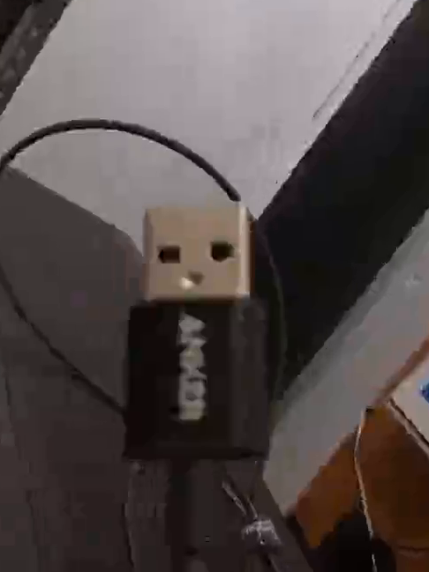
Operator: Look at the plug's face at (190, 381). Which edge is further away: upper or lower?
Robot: Upper.
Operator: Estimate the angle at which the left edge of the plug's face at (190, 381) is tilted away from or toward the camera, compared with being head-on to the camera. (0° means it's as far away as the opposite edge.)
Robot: 11° away.
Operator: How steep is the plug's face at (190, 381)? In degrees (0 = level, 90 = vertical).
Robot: 67°.
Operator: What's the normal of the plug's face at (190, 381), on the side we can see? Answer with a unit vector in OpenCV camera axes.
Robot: (-0.16, -0.36, -0.92)
